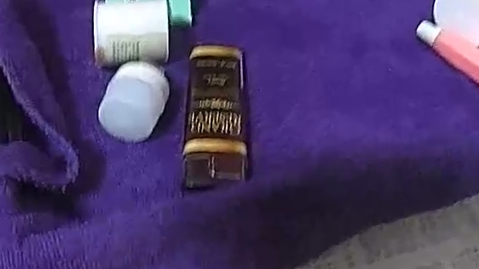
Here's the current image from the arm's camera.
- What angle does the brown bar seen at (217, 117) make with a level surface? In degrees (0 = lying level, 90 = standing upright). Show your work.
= Ends: lower (216, 190); upper (218, 45)
Axis, upper to lower (right, down, forward): x=0.02, y=0.74, z=-0.68
Up: x=0.08, y=-0.69, z=-0.72
Result: 1 degree
